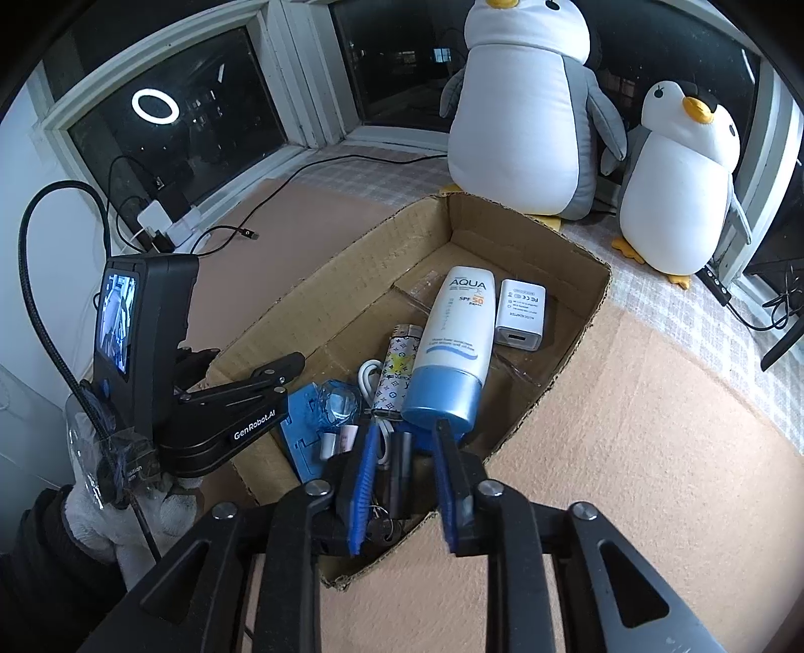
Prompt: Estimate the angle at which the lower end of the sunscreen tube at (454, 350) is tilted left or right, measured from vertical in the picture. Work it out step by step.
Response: Ends: lower (435, 434); upper (470, 266)
Result: left by 12 deg

